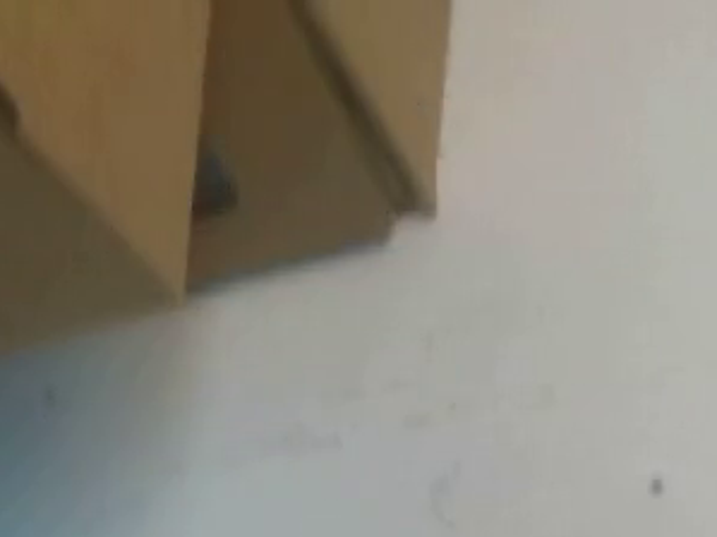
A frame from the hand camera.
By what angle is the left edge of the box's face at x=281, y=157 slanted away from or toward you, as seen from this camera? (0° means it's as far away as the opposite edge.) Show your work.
Normal (right, down, forward): (-0.05, 0.74, -0.68)
Result: away by 6 degrees

